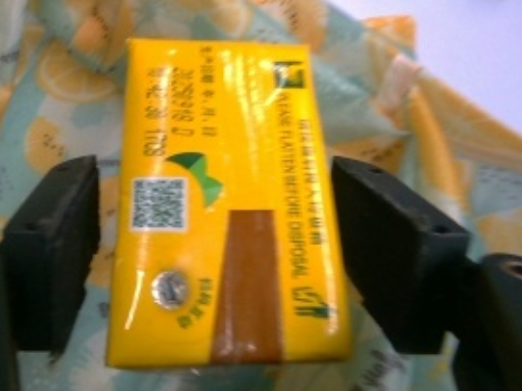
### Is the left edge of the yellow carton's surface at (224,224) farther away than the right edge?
Nope

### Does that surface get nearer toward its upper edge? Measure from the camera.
Nope

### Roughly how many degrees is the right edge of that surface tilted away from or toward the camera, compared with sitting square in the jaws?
3 degrees away

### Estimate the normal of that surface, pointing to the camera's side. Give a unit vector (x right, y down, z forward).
(0.23, -0.30, -0.92)

